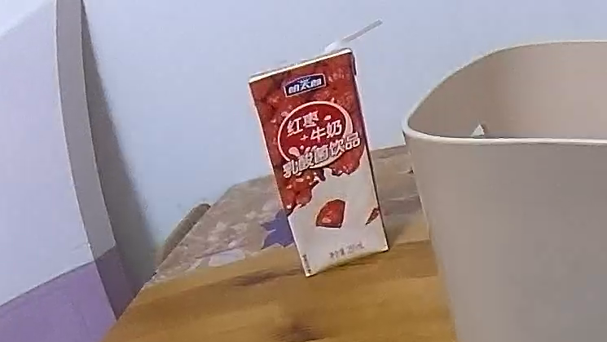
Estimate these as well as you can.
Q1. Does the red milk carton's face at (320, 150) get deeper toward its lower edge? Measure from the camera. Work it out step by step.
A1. Normal (right, down, forward): x=0.05, y=0.29, z=-0.96
Result: Yes

